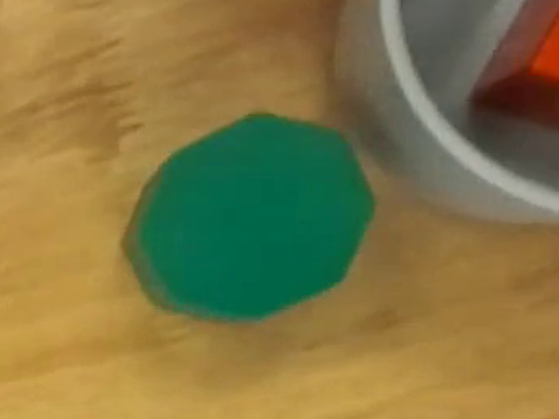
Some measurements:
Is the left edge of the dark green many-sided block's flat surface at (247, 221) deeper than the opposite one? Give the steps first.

Normal (right, down, forward): (0.17, -0.04, -0.98)
Result: No

